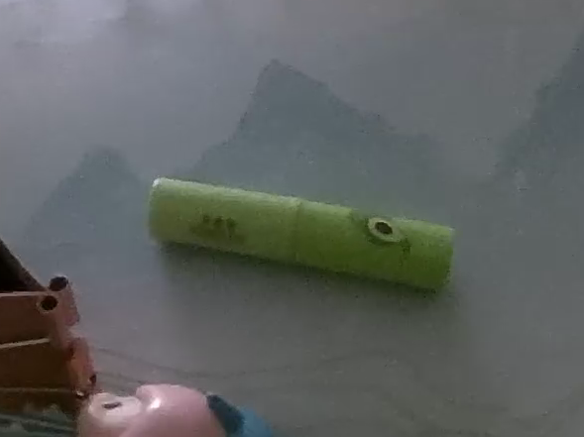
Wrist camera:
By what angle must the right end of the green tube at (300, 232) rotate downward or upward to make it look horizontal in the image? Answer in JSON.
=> {"turn": "up", "degrees": 10}
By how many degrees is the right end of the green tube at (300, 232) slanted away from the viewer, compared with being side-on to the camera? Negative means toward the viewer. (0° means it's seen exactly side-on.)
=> -6
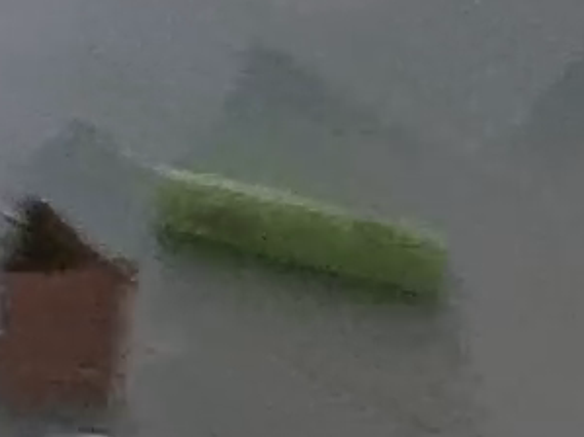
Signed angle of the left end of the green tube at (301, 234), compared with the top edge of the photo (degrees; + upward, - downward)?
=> 15
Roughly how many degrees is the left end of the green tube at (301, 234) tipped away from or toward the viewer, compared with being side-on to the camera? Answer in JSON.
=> {"direction": "toward", "degrees": 2}
